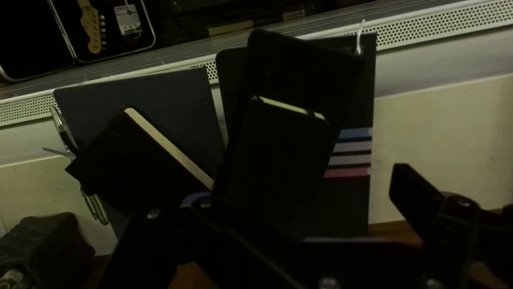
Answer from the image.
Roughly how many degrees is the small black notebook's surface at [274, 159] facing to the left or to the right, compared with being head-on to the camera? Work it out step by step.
Normal (right, down, forward): x=-0.05, y=0.39, z=-0.92
Result: 0°

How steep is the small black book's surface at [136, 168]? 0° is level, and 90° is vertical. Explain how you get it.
Normal (right, down, forward): x=-0.04, y=0.39, z=-0.92
Up: x=-0.03, y=0.41, z=-0.91
Result: 1°

